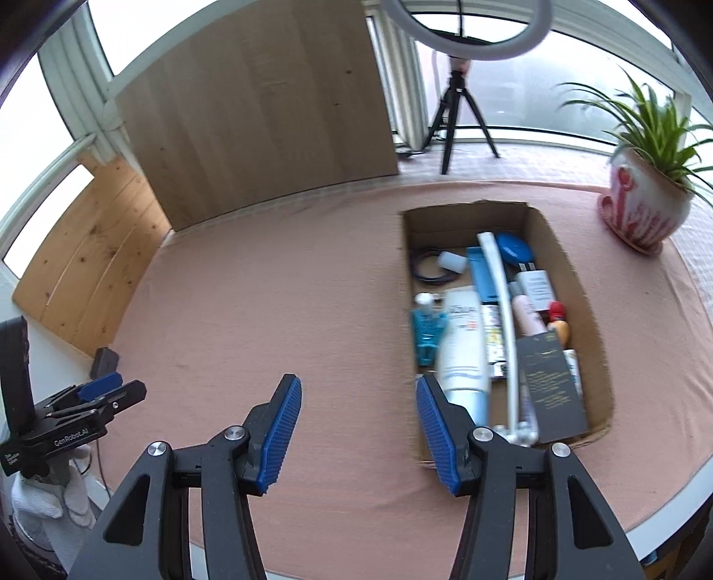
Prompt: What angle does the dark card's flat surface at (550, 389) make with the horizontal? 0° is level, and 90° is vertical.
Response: 2°

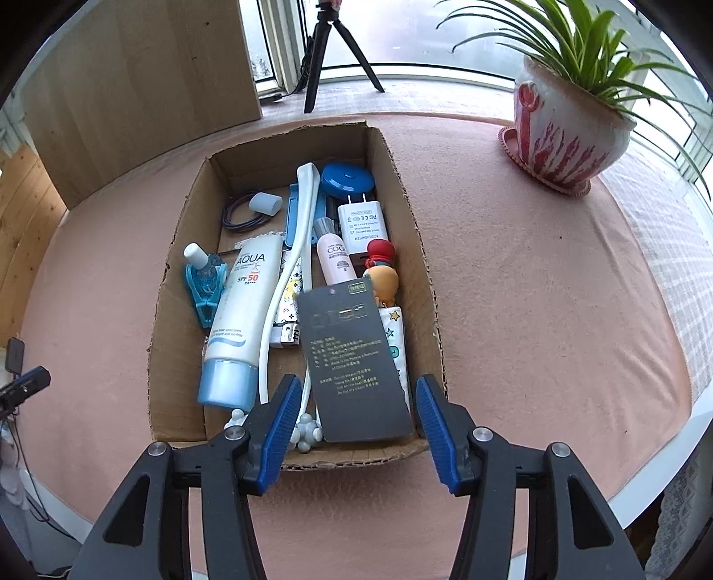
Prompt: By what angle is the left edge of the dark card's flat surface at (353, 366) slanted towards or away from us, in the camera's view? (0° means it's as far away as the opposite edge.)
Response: 4° away

